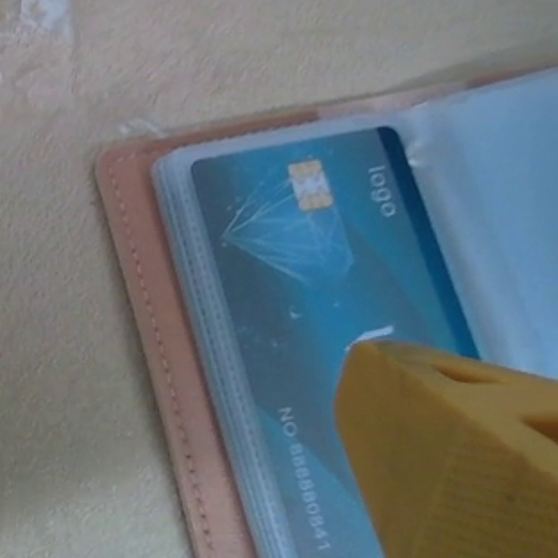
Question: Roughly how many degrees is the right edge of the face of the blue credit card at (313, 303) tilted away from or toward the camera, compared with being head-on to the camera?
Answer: away by 30°

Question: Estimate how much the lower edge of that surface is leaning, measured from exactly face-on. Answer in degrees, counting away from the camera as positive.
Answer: -4

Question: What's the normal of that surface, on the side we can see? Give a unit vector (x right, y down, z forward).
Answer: [0.46, -0.08, -0.88]

